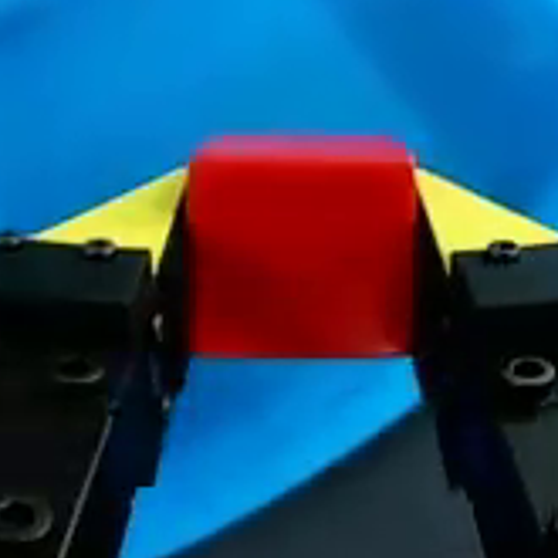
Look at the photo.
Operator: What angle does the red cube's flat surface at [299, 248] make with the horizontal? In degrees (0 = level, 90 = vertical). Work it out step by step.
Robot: Normal (right, down, forward): (-0.06, 0.26, -0.96)
Up: (0.10, -0.14, -0.98)
Result: 25 degrees
